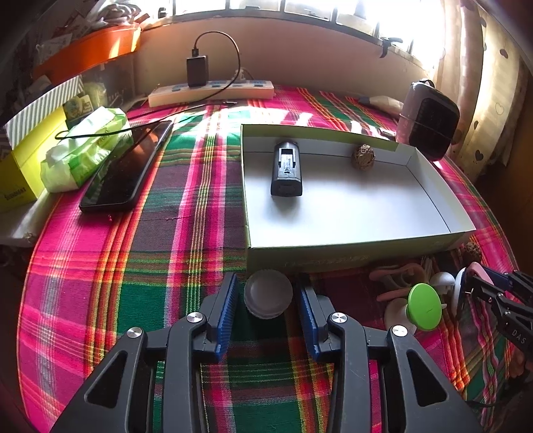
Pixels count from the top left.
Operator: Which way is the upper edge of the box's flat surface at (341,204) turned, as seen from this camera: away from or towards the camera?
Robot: away
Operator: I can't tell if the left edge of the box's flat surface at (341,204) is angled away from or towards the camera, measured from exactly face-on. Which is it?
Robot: towards
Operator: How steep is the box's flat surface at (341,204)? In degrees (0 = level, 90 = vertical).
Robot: 1°
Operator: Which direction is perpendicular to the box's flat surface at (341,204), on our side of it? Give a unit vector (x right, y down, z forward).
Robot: x=0.09, y=-0.63, z=-0.77
